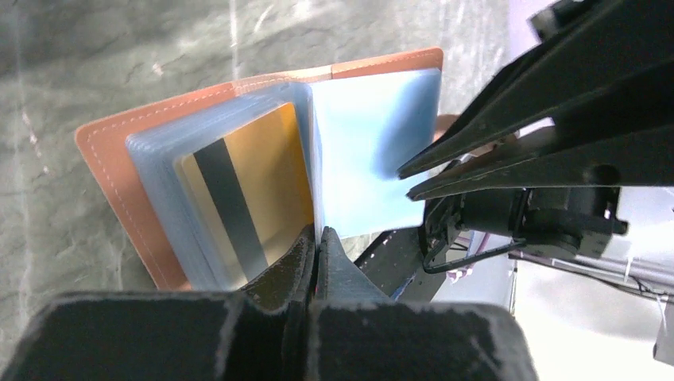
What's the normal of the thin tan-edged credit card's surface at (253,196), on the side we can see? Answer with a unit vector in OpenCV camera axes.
[0.74, 0.25, -0.63]

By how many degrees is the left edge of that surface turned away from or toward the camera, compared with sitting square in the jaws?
48° toward the camera.

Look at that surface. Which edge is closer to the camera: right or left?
The left edge.

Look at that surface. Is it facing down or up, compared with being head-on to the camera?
Down.

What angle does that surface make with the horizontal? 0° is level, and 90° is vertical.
8°.

